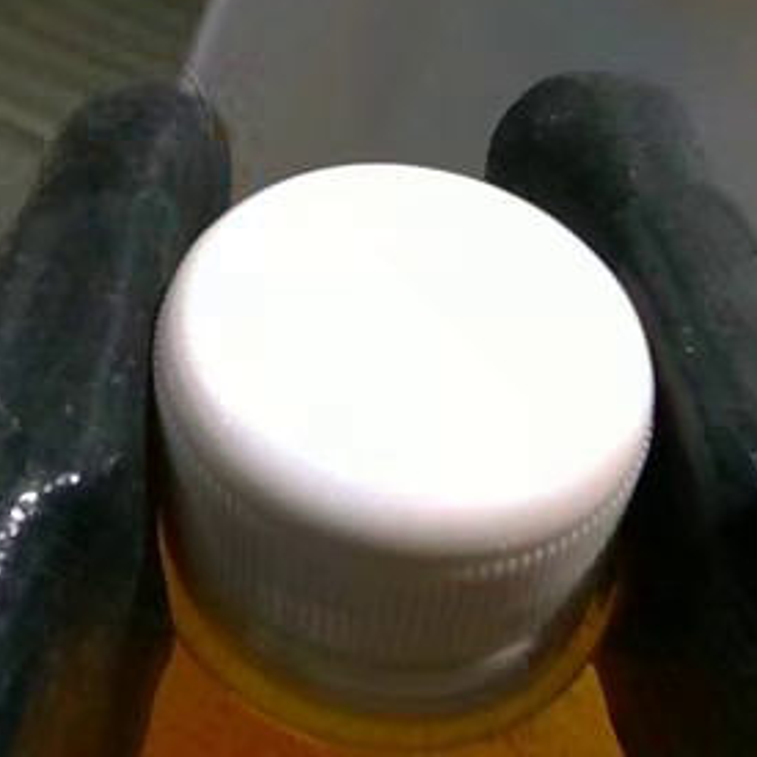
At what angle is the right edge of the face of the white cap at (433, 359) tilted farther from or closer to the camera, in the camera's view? farther from the camera by 8°
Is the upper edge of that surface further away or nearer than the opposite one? further away
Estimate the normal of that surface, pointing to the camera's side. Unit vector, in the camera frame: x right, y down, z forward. (0.08, -0.55, -0.83)
